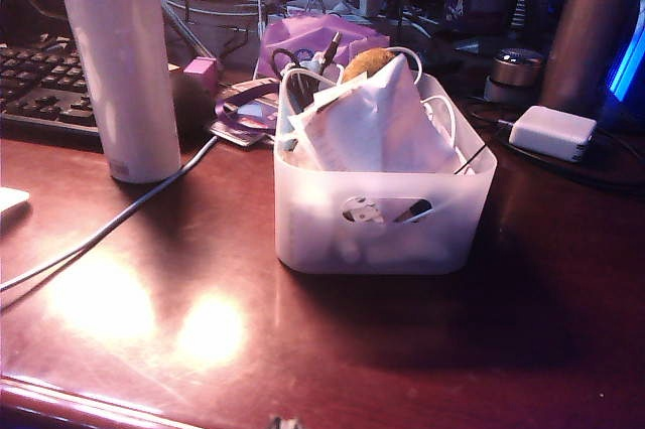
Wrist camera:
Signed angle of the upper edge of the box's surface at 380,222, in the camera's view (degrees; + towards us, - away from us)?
34
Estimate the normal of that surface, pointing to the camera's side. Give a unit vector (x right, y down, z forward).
[0.05, 0.54, -0.84]
